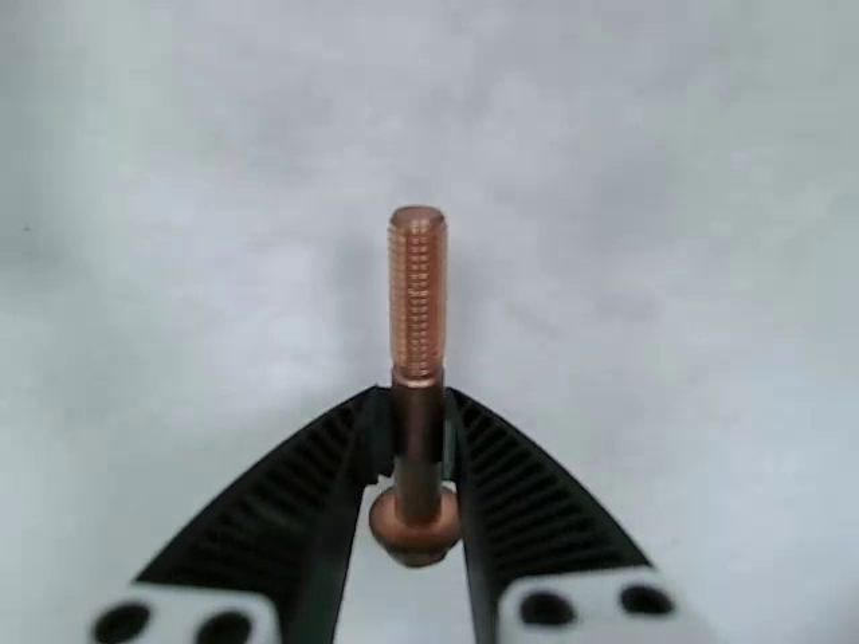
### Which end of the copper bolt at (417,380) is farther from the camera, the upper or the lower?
lower

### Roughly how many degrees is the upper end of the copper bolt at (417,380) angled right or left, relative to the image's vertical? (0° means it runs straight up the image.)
right by 1 degree

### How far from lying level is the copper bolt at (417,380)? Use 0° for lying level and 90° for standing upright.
0 degrees

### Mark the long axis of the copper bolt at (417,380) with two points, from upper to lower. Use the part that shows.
(419,207) and (415,565)

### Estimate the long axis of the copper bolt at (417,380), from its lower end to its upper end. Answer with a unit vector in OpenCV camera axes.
x=0.02, y=-0.91, z=-0.41

